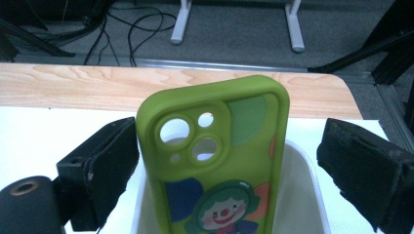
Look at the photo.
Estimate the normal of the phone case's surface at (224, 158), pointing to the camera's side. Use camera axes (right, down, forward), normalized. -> x=0.23, y=0.38, z=-0.90
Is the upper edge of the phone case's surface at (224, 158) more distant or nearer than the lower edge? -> Nearer.
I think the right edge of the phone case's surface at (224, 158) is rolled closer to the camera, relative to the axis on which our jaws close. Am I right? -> No.
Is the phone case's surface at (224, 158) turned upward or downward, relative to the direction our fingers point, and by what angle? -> Down by 5°.
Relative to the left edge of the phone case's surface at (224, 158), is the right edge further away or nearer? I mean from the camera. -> Further away.
